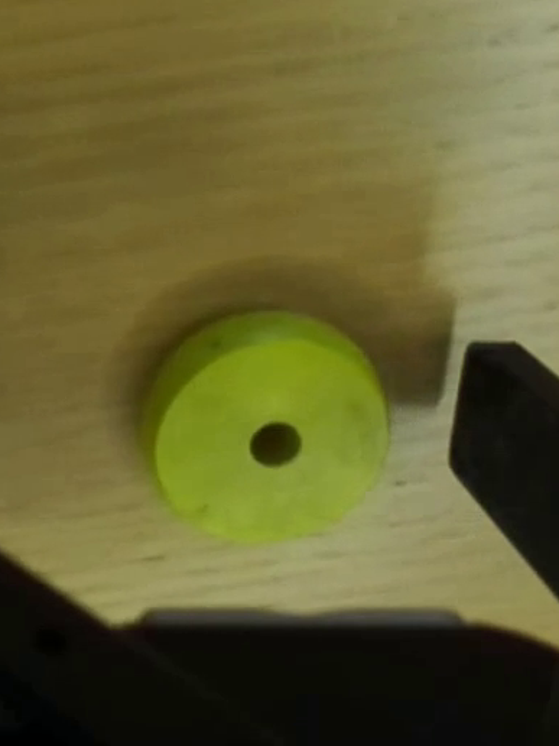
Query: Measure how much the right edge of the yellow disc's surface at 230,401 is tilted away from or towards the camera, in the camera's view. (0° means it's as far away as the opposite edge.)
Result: 17° away
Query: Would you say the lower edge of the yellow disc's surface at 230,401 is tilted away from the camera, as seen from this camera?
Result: Yep
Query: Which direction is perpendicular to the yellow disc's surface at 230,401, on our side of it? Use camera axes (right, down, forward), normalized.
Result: x=0.30, y=0.44, z=-0.85
